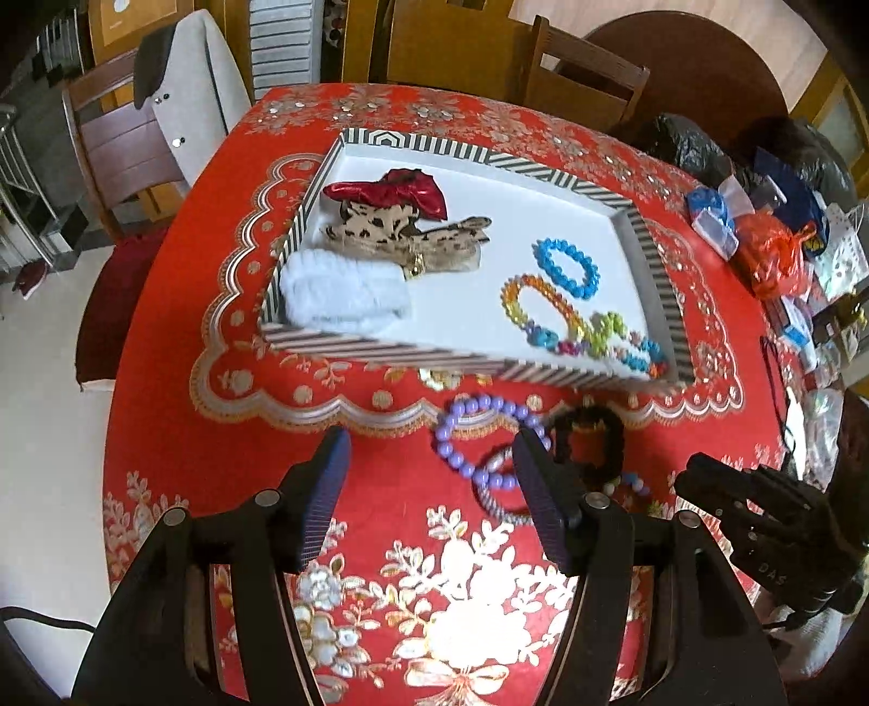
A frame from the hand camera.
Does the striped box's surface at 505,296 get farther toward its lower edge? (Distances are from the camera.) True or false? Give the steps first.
Normal (right, down, forward): [0.19, -0.40, -0.89]
Result: False
